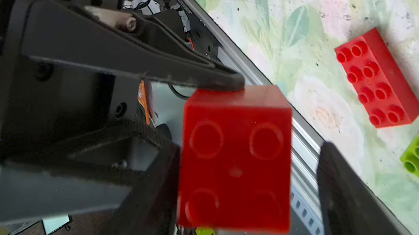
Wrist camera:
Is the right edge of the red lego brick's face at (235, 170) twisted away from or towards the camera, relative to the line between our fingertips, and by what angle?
Towards by 1°
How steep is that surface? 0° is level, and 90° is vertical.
54°
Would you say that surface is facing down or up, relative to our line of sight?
Down
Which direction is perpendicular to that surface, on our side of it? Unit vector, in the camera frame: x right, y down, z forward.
[-0.16, 0.33, -0.93]
